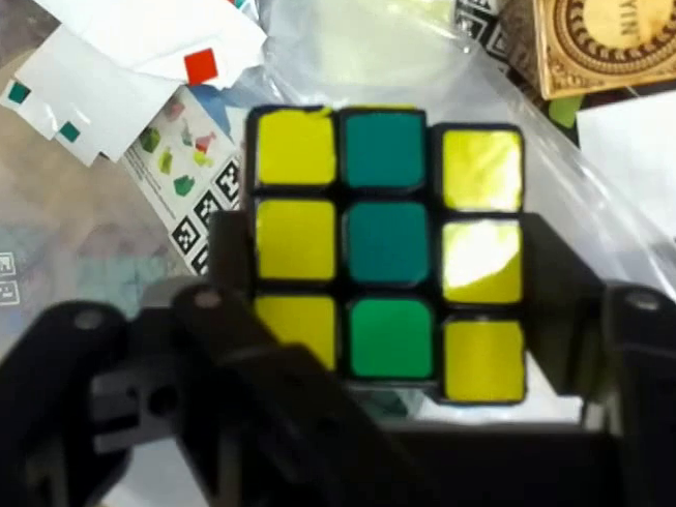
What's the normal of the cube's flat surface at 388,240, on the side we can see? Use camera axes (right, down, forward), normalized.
[0.14, -0.01, -0.99]
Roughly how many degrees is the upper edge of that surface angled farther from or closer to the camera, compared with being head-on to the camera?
farther by 1 deg
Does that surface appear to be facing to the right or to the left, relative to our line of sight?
right
